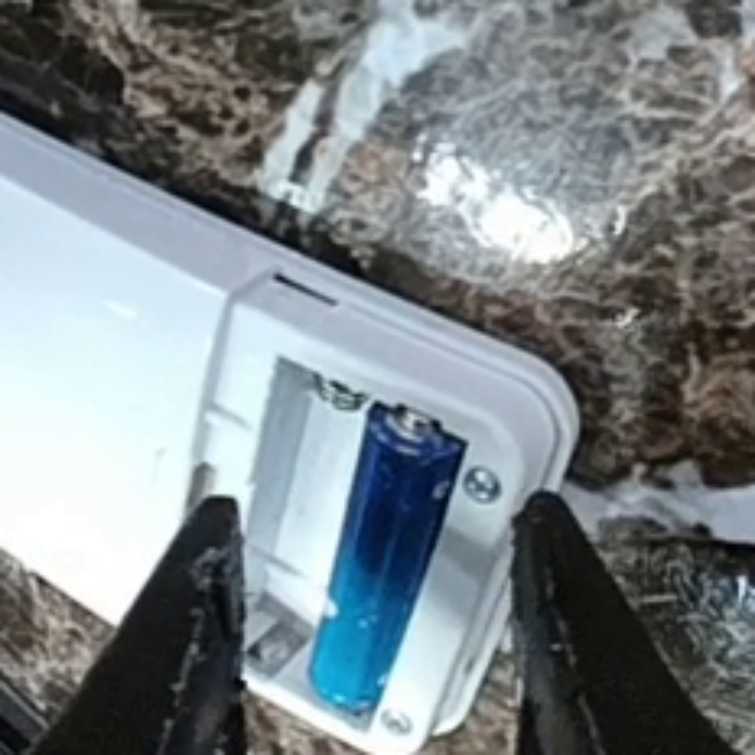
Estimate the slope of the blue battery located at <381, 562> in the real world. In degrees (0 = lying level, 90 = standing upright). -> 0°
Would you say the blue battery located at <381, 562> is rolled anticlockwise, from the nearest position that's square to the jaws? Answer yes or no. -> no
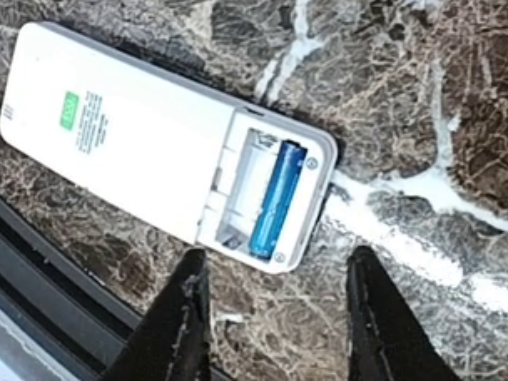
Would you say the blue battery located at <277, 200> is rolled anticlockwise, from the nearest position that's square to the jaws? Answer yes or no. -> no
